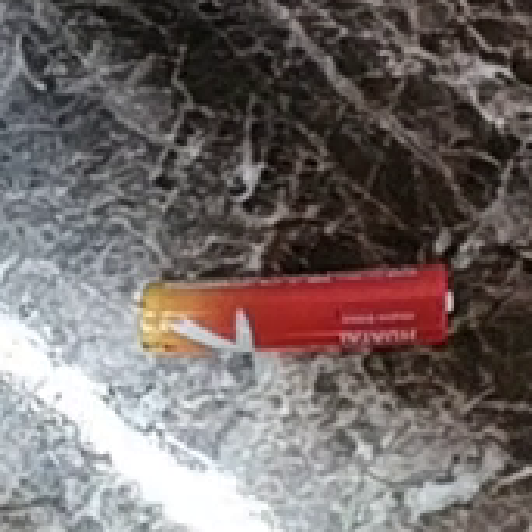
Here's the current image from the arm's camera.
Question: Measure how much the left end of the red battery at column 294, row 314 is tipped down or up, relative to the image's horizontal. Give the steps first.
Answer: Ends: left column 140, row 317; right column 449, row 306
Result: Down by 2 deg

